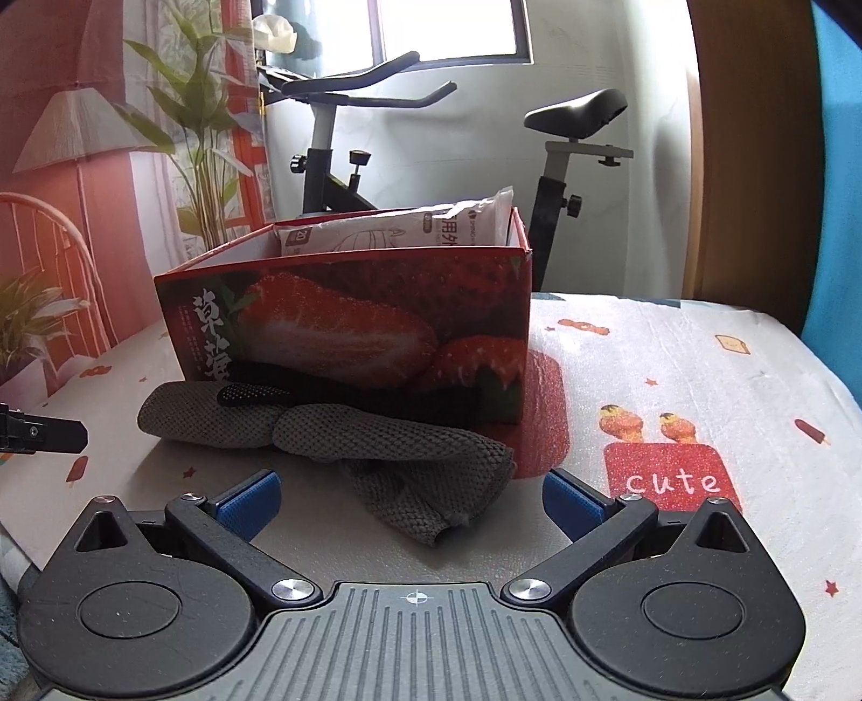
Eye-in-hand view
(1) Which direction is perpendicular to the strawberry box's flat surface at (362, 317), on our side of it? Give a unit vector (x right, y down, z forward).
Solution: x=-0.17, y=0.44, z=-0.88
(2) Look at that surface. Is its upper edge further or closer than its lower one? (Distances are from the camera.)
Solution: closer
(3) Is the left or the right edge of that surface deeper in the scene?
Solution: left
